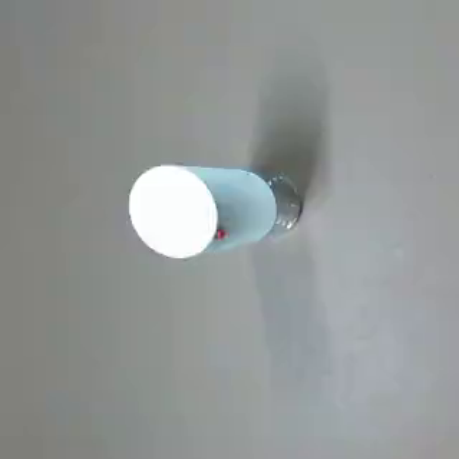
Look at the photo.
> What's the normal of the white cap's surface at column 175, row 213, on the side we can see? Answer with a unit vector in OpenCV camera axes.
(-0.39, 0.09, -0.92)
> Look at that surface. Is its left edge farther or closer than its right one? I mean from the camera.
Farther.
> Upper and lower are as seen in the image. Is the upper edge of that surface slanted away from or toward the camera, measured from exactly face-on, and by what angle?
Toward by 5°.
